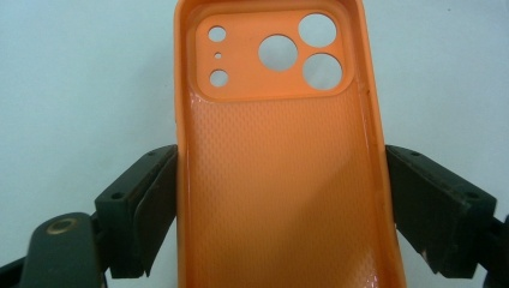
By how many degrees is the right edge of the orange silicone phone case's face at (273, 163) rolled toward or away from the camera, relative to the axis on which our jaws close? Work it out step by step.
Normal (right, down, forward): x=0.00, y=-0.18, z=-0.98
Line between the fingertips: x=1.00, y=0.00, z=0.00
Result: 0°.

